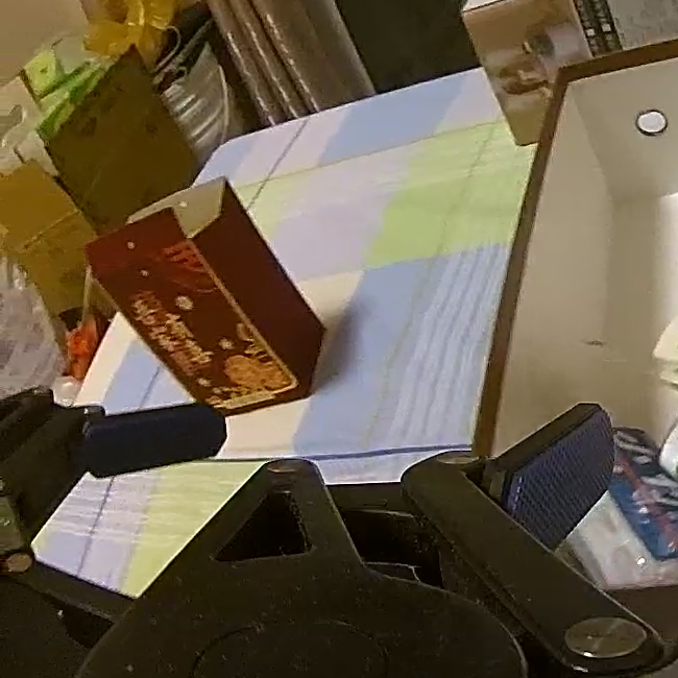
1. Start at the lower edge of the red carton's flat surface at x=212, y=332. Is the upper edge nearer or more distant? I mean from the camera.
nearer
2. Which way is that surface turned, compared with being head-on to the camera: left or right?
left
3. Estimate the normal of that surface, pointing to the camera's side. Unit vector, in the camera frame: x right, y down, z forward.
(-0.21, 0.72, -0.67)
